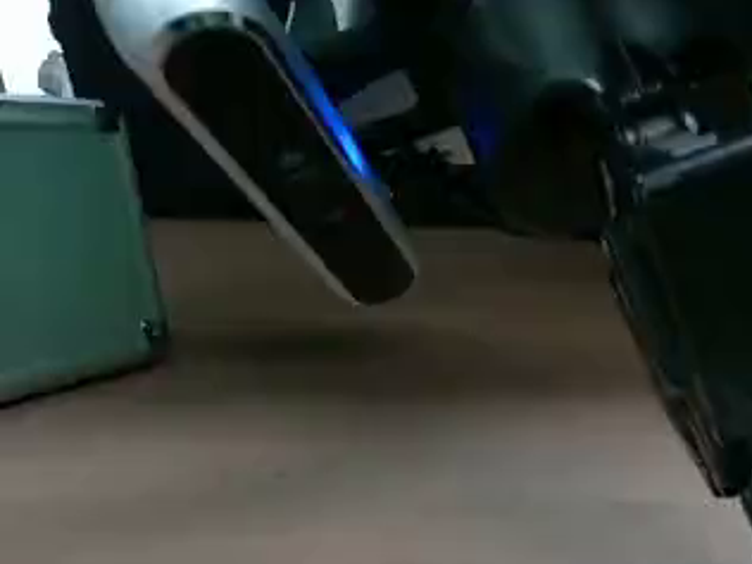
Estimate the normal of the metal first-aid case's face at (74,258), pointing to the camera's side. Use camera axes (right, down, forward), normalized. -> x=0.87, y=0.03, z=-0.49
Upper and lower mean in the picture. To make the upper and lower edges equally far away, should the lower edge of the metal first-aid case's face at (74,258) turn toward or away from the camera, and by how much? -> 0 degrees
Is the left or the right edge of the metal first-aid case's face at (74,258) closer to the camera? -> left
